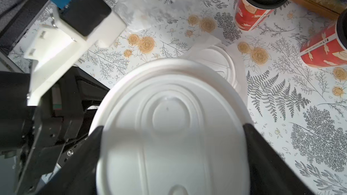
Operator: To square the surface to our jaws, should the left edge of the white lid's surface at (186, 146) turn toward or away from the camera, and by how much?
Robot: turn it toward the camera by 2 degrees
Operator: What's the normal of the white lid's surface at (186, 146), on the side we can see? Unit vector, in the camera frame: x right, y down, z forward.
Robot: [-0.03, -0.12, -0.99]
